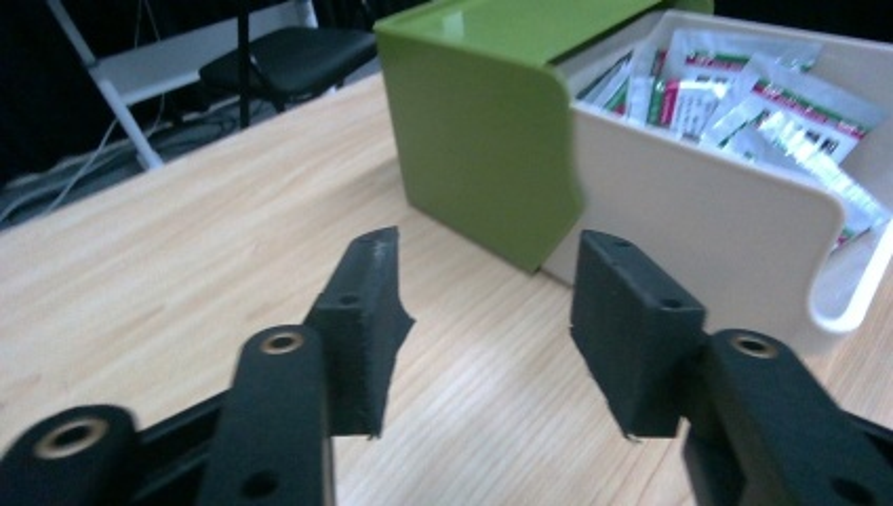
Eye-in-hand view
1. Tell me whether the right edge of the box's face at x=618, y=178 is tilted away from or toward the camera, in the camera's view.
Toward
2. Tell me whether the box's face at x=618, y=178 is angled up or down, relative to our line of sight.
Down
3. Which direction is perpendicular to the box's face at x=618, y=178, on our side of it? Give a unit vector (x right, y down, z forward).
(-0.70, 0.53, -0.47)
